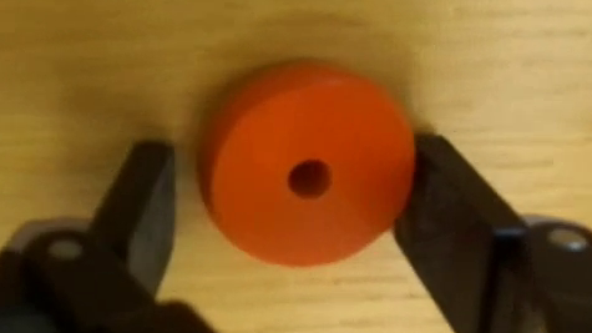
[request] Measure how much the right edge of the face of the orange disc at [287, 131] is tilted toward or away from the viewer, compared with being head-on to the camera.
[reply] 16° away from the viewer
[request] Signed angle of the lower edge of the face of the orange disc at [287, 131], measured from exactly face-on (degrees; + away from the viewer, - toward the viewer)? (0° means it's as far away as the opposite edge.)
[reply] 23
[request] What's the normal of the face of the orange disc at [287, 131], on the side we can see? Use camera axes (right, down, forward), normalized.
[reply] [0.26, 0.41, -0.87]
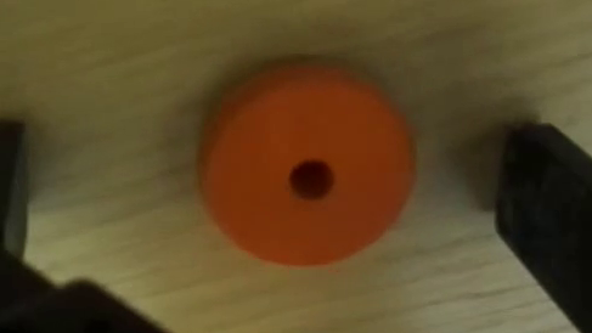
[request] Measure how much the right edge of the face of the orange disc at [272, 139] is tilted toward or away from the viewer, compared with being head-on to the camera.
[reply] 10° away from the viewer
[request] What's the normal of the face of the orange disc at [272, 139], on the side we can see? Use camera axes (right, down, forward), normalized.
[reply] [0.17, 0.47, -0.87]
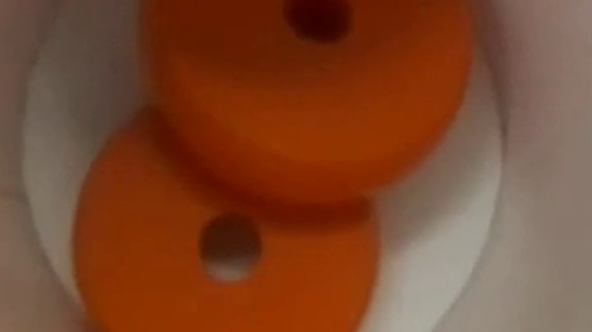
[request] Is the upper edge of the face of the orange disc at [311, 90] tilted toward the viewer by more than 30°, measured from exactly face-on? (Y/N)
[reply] N
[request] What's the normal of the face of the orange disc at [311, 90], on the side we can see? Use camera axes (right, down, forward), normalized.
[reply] [0.16, -0.27, -0.95]
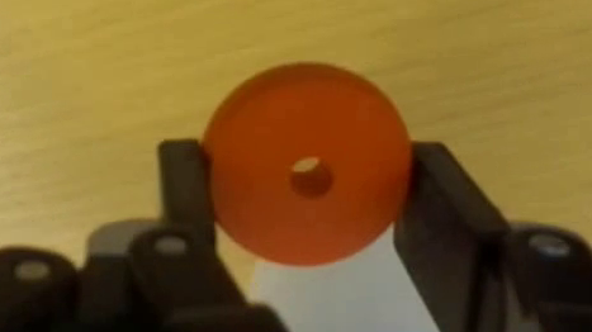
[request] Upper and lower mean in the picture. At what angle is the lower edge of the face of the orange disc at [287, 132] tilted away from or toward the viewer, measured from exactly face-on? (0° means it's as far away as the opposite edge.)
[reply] 6° away from the viewer
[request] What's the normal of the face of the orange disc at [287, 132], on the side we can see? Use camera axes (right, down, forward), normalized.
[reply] [0.08, 0.14, -0.99]
